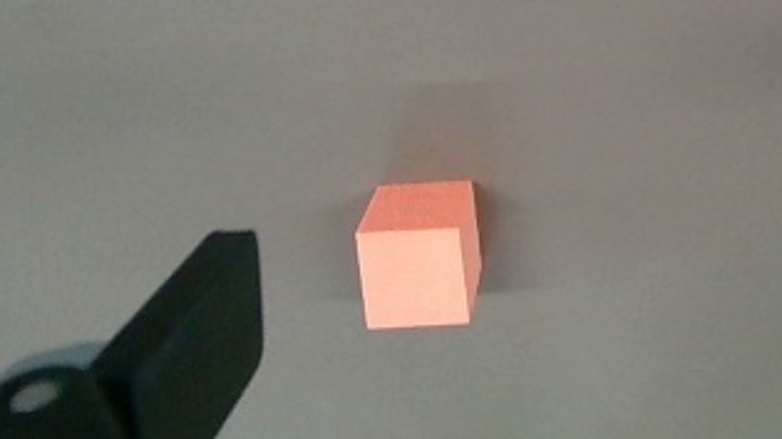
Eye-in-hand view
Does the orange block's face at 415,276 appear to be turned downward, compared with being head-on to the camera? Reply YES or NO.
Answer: YES
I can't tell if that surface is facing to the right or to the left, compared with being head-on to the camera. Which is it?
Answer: to the left
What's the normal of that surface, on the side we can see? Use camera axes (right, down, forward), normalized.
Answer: x=-0.18, y=0.46, z=-0.87
